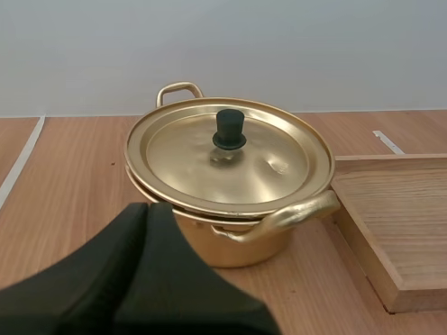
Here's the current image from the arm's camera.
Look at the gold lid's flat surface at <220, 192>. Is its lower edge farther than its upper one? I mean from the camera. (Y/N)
N
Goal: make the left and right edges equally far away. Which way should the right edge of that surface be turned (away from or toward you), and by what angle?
turn it toward me by 6°
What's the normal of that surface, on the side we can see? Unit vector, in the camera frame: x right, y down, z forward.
(0.07, -0.81, -0.58)
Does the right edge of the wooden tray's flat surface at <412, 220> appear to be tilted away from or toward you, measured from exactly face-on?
away
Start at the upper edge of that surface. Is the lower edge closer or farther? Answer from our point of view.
closer
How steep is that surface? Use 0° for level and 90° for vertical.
1°
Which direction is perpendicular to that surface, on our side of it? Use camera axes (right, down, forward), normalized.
(0.07, -0.81, -0.59)
